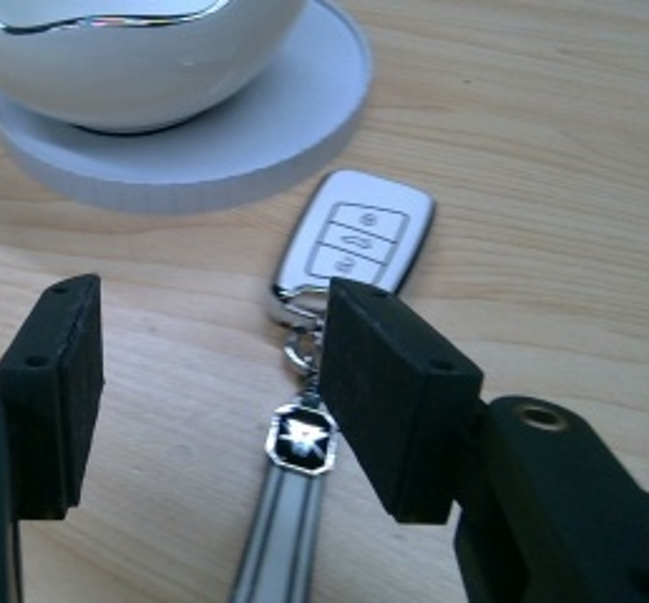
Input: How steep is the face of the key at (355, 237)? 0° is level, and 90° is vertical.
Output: 3°
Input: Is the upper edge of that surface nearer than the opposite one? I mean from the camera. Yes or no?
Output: no
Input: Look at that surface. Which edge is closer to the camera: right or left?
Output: the left edge
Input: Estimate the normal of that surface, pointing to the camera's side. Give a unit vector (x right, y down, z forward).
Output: x=0.22, y=-0.56, z=-0.80
